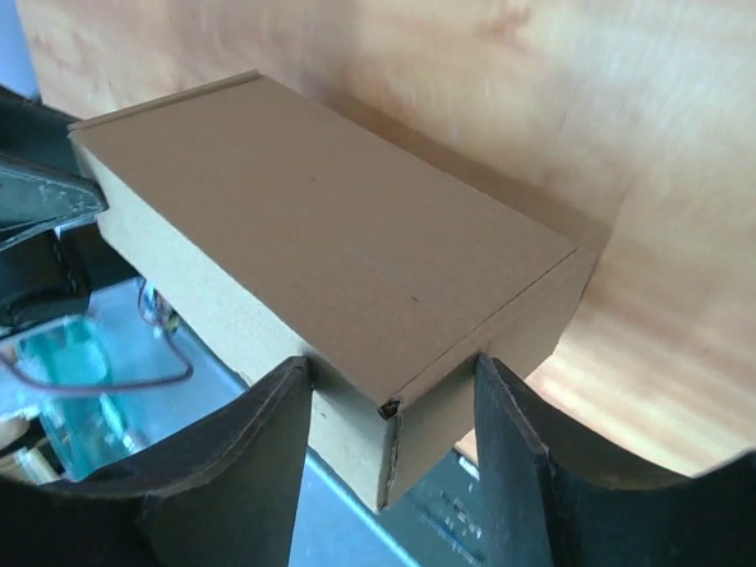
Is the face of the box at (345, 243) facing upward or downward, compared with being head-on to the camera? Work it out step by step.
Normal (right, down, forward): [0.02, -0.73, -0.69]
Result: Up.
